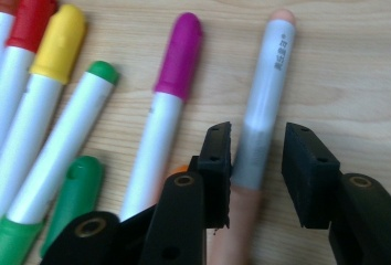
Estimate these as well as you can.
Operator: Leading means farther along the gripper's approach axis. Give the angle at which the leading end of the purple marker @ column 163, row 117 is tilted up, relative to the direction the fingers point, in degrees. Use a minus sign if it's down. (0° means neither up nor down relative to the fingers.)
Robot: 64
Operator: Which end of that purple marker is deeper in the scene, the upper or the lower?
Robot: the upper end
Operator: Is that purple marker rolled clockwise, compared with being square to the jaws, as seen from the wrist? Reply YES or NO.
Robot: YES
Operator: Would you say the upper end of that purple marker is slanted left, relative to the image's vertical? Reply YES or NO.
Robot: NO
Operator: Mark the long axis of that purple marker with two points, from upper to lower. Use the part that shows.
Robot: column 193, row 14 and column 133, row 222
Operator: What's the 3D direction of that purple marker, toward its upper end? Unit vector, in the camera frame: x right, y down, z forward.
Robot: [0.25, -0.96, 0.11]
